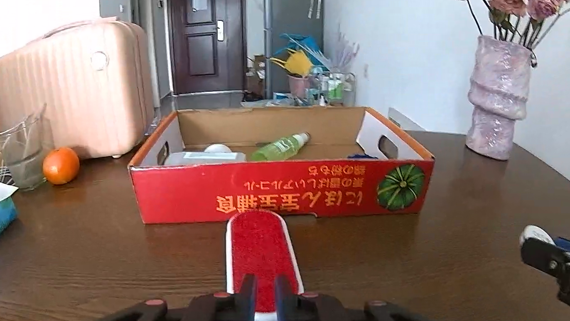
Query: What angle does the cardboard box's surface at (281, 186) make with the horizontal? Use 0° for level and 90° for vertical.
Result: 86°
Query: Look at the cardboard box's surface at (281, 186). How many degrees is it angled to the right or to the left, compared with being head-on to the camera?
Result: 7° right
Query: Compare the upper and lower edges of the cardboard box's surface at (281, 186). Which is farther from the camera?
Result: lower
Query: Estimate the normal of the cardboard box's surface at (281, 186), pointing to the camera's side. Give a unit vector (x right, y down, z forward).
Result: x=0.11, y=0.45, z=-0.89
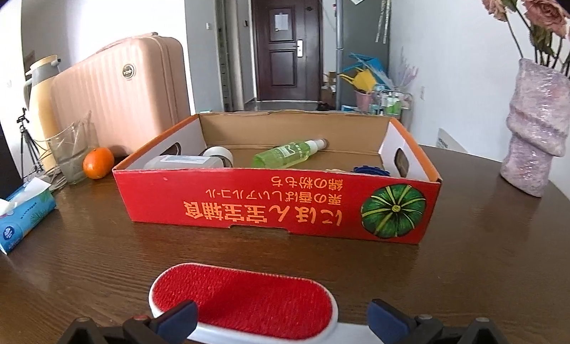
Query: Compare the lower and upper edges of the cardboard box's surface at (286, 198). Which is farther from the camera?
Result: lower
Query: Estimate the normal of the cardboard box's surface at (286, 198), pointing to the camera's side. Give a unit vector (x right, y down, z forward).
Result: x=-0.15, y=0.48, z=-0.86
